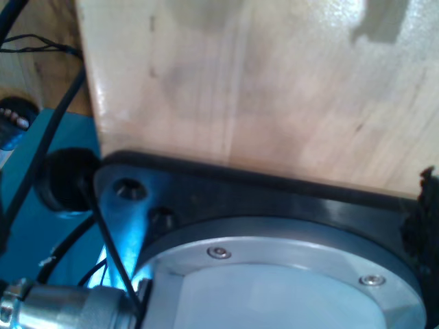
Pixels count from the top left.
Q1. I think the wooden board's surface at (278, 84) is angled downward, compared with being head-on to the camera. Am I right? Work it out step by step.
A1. Normal (right, down, forward): (-0.12, 0.73, -0.68)
Result: yes

